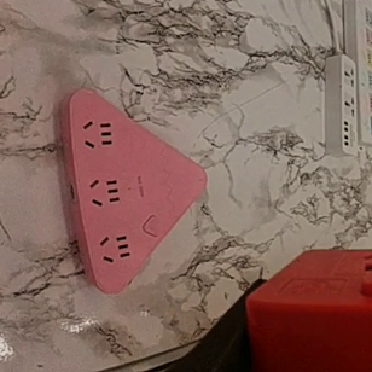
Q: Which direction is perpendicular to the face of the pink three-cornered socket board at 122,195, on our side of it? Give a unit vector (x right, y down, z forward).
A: (0.48, 0.00, -0.88)
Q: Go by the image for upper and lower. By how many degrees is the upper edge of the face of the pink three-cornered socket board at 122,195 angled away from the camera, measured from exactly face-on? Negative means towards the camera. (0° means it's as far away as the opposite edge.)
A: -2
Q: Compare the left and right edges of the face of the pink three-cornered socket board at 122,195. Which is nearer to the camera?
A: The left edge.
